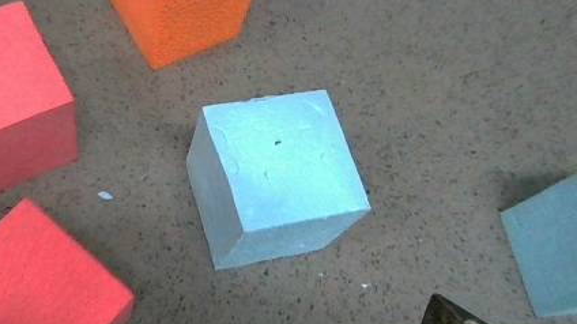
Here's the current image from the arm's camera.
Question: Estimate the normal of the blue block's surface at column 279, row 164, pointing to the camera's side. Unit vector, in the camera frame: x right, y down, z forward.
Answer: x=0.32, y=-0.46, z=-0.83

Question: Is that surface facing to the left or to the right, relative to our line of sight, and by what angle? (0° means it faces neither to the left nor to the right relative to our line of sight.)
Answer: to the right by 20°

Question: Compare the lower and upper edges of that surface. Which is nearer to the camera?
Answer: the lower edge

